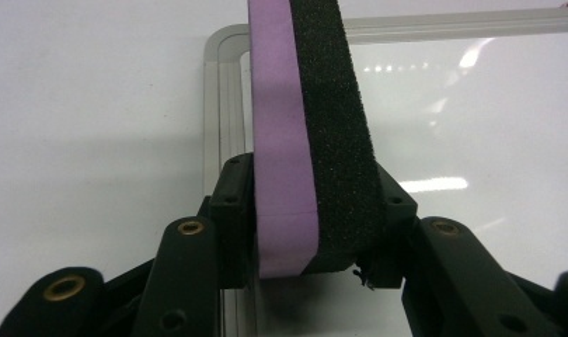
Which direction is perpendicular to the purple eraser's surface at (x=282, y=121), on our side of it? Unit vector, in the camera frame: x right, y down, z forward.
(0.00, -0.44, -0.90)
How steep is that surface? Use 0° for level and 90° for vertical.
0 degrees
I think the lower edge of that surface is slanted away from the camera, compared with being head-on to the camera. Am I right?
No
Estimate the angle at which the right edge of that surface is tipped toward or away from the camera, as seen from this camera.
0 degrees
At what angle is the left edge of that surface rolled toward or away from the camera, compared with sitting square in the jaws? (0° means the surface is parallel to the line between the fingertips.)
2 degrees away
